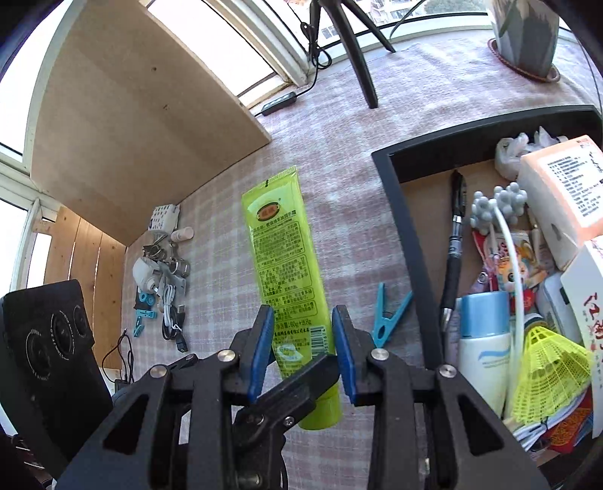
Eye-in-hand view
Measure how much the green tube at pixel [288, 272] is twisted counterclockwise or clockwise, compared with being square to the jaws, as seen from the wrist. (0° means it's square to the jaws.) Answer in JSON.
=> {"direction": "CCW", "degrees": 14}
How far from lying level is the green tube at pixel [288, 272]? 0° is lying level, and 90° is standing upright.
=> 12 degrees
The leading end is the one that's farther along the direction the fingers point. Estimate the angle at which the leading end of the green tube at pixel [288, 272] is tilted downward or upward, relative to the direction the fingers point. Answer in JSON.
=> {"direction": "up", "degrees": 64}
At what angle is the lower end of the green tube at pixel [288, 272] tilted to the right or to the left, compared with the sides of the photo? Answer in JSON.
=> {"direction": "right", "degrees": 13}
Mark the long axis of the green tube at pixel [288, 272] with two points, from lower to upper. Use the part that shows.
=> [311, 372] and [267, 170]
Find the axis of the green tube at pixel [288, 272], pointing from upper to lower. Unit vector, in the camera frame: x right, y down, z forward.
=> (0.22, 0.95, -0.20)
